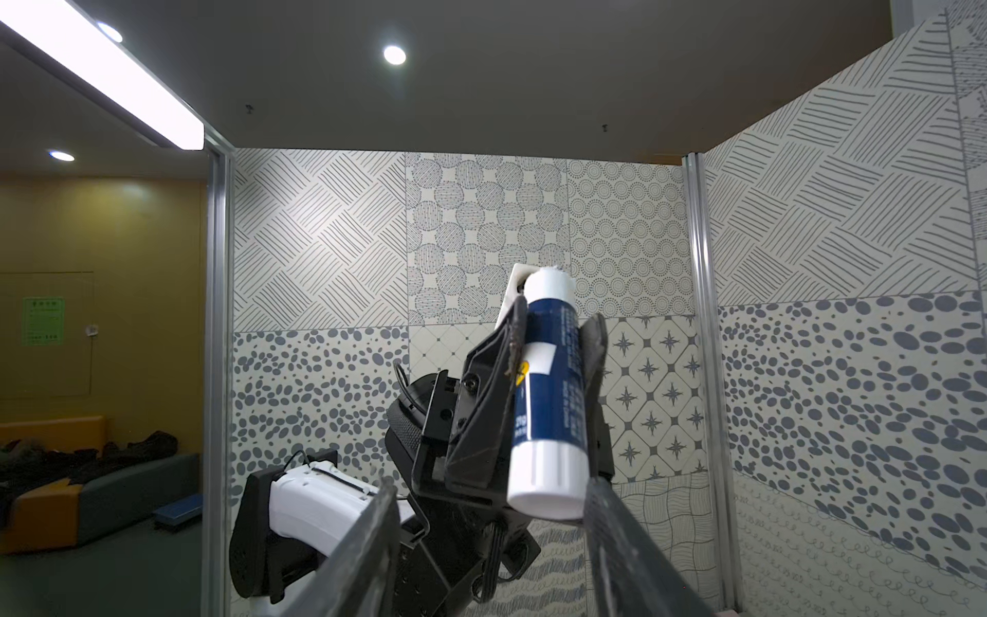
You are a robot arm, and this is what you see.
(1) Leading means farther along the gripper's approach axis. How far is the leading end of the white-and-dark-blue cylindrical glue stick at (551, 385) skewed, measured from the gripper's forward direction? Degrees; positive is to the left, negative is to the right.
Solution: -6
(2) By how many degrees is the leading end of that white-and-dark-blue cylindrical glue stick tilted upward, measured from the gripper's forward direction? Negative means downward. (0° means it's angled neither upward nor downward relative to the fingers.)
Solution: 23
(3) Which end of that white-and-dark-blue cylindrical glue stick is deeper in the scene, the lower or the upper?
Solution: upper
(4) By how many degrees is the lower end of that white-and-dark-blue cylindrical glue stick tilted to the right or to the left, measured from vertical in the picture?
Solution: 0 deg
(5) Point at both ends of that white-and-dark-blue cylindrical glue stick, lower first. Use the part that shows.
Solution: (551, 519) and (550, 268)
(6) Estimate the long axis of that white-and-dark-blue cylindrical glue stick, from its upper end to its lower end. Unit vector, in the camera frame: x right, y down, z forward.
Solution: x=-0.10, y=0.76, z=-0.64
